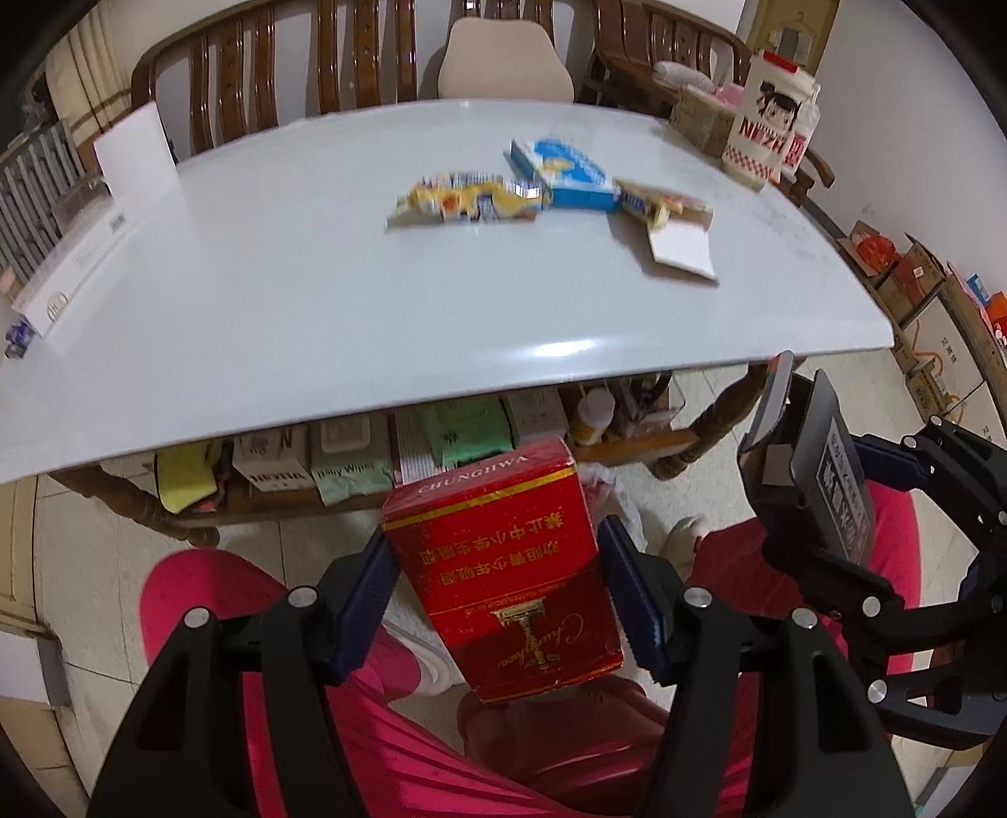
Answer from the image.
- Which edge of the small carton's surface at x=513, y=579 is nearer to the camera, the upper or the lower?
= upper
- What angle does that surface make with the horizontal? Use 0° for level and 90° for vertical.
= 39°
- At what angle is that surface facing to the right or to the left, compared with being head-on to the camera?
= right by 6°
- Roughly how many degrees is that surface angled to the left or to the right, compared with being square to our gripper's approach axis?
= right by 2°
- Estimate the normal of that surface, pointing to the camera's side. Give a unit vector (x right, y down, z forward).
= (0.06, 0.17, -0.98)
